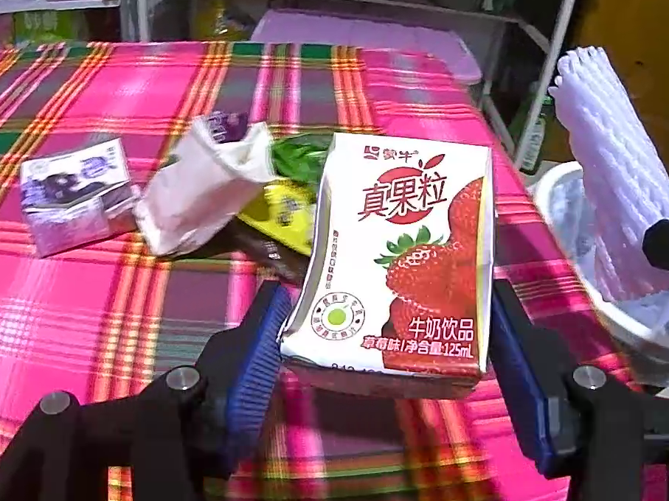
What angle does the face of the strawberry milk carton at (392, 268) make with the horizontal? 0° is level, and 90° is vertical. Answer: 22 deg
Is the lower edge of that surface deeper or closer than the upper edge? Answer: closer
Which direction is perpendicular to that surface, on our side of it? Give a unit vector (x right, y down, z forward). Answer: (-0.09, -0.40, -0.91)
